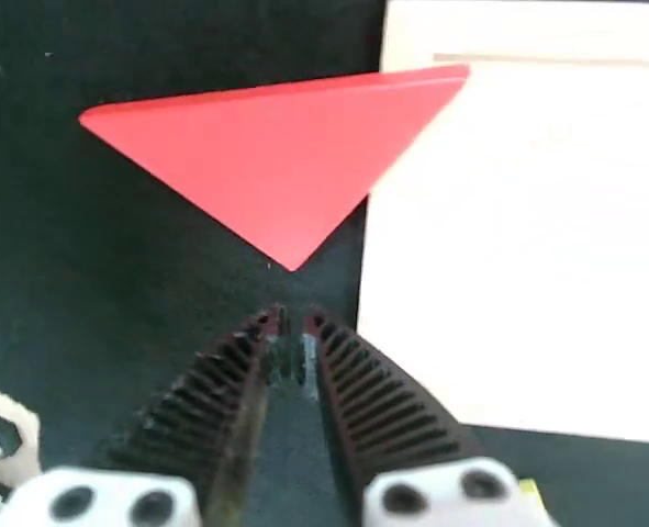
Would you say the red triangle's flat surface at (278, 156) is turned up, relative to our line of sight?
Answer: No.
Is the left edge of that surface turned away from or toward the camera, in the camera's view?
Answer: Away.
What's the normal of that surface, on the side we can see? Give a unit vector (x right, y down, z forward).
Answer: [-0.09, 0.55, -0.83]
